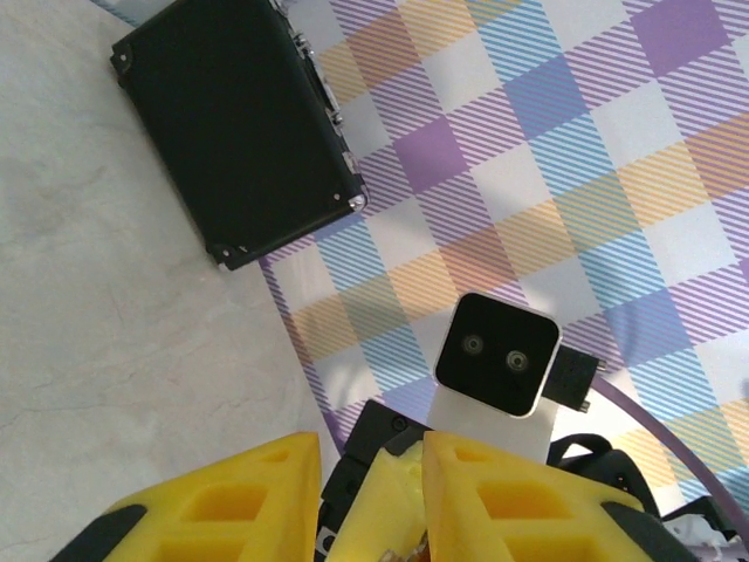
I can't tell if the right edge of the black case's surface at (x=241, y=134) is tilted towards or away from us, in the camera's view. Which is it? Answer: Towards.
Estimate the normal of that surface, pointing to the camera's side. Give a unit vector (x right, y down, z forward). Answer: x=-0.19, y=0.25, z=-0.95
